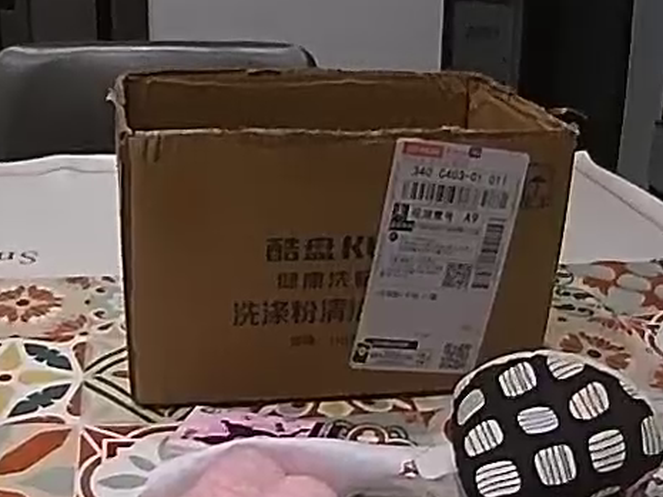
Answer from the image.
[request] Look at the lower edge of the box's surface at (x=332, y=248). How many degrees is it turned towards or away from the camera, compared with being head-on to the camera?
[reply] Away by 24 deg
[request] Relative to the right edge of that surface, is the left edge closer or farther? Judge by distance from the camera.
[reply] Closer
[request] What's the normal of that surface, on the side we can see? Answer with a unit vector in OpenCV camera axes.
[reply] [0.22, 0.40, -0.89]
